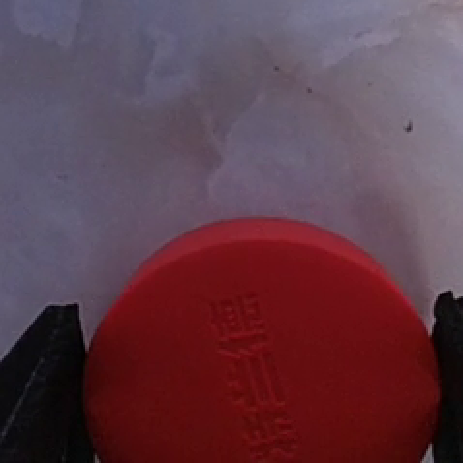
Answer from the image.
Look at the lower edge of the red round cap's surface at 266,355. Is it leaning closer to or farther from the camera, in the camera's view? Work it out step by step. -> Normal (right, down, forward): (0.00, 0.09, -1.00)
Result: farther
